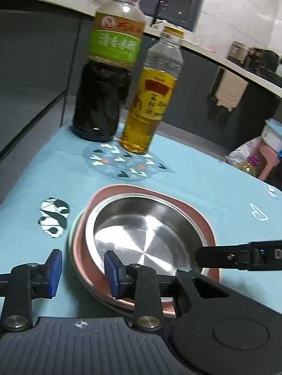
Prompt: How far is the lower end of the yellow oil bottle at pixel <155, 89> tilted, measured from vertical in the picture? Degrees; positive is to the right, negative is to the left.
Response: -19

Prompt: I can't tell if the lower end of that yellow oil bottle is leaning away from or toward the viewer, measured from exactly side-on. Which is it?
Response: away from the viewer

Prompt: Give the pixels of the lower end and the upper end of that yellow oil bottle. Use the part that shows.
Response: <132, 153> and <175, 26>

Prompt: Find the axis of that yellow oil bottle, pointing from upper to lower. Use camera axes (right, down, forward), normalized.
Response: (-0.35, 0.75, 0.56)

